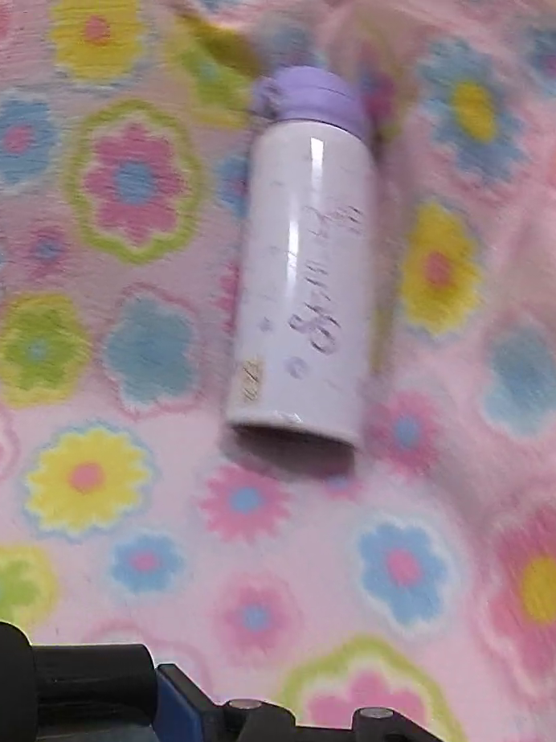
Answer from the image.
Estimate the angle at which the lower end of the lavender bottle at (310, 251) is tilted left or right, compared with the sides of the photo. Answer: left by 3 deg
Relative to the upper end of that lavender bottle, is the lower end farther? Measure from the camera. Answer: no
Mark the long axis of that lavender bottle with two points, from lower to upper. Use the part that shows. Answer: (291, 438) and (312, 66)
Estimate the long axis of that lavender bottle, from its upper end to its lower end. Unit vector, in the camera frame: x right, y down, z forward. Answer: (-0.14, 0.95, -0.26)
